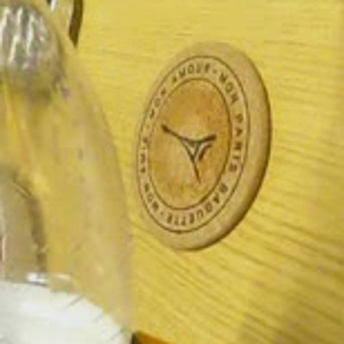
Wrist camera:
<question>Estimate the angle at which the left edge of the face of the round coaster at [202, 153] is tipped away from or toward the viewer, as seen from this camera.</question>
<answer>Away by 50°.</answer>
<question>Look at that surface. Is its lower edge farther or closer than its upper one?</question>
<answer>Closer.</answer>
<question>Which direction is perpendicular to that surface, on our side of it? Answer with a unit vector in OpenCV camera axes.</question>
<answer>[-0.78, -0.16, -0.61]</answer>
